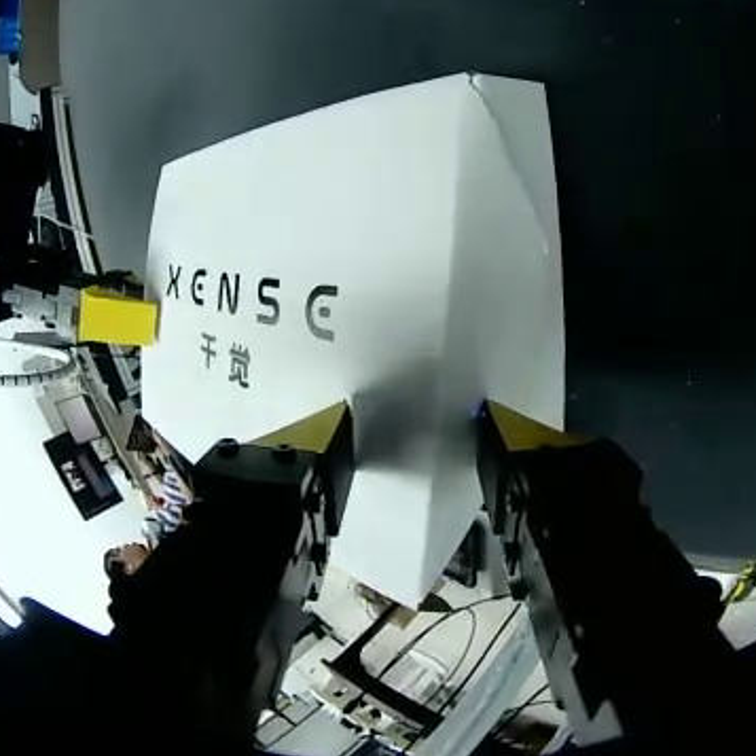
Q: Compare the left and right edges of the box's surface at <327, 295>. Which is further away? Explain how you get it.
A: Normal (right, down, forward): x=-0.67, y=0.13, z=-0.73
Result: left
